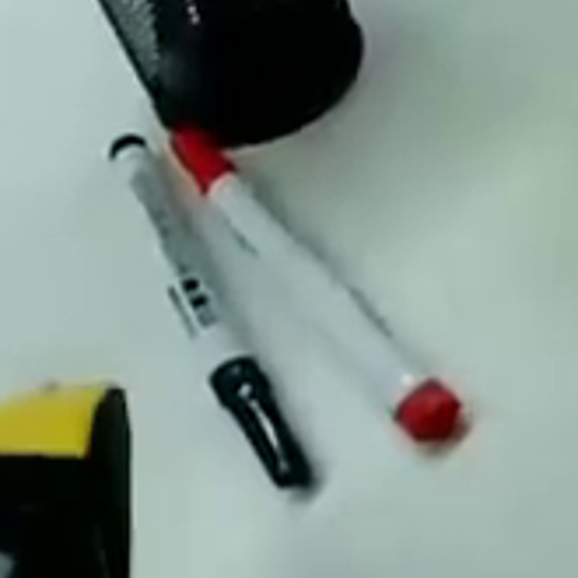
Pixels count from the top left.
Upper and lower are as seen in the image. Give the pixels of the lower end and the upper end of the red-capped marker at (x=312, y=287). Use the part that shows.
(x=457, y=435) and (x=175, y=129)
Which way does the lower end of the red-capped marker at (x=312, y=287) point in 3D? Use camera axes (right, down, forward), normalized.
(0.53, 0.61, -0.59)
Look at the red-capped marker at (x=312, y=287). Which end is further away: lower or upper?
Upper.
